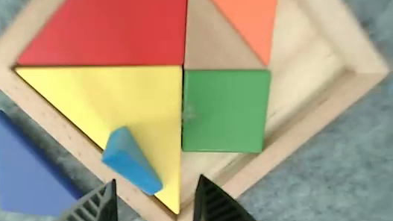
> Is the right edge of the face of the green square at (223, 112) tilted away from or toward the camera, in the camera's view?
away from the camera
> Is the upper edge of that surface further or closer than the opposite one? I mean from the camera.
closer
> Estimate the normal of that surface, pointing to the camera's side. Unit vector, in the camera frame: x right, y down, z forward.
x=0.11, y=0.24, z=-0.96
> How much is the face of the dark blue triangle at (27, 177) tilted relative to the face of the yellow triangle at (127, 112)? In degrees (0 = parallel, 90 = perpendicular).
3°
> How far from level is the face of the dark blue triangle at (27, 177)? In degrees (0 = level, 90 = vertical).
3°
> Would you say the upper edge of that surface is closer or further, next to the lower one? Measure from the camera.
closer
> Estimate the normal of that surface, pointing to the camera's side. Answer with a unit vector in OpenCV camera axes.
x=0.07, y=0.27, z=-0.96
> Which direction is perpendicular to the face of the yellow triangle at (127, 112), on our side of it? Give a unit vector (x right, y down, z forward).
x=0.12, y=0.24, z=-0.96
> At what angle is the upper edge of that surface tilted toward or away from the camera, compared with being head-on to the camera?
14° toward the camera
